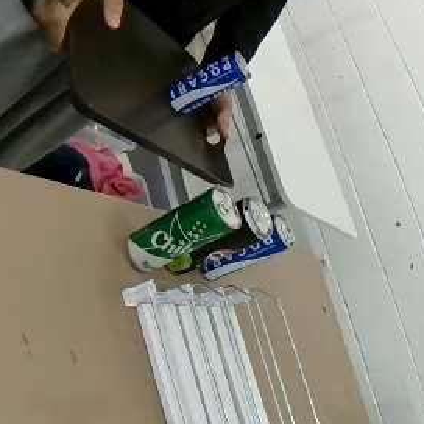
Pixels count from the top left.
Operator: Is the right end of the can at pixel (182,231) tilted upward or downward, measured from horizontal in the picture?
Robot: Upward.
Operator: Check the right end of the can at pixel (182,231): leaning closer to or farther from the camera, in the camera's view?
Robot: Closer to the camera.
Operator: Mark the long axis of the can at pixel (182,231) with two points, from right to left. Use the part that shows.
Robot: (234,204) and (131,258)
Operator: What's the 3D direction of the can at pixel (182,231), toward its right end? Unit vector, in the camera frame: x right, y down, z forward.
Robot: [0.80, -0.42, -0.42]
